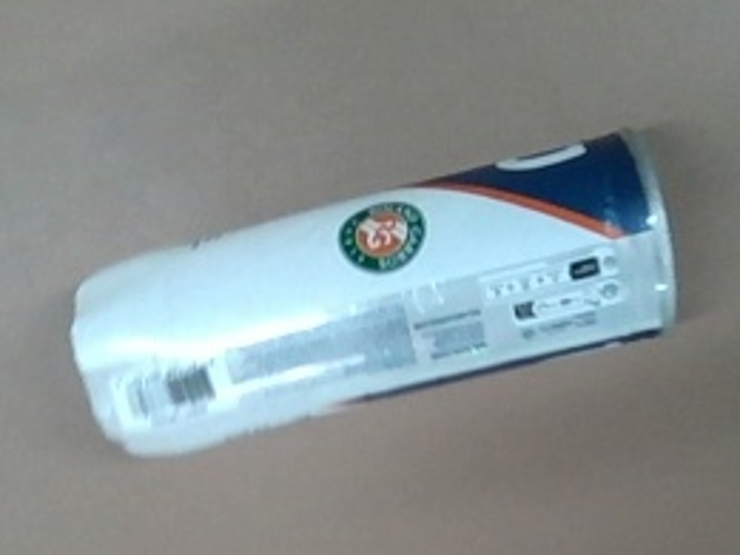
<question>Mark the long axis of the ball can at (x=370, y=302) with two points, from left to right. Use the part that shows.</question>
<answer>(x=83, y=387) and (x=668, y=216)</answer>
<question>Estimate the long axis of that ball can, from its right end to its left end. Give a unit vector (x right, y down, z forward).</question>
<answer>x=-0.96, y=0.27, z=0.06</answer>
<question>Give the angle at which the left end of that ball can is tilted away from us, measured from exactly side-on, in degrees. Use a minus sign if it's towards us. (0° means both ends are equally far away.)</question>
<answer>4</answer>
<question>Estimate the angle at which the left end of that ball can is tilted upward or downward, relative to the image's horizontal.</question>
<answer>16° down</answer>
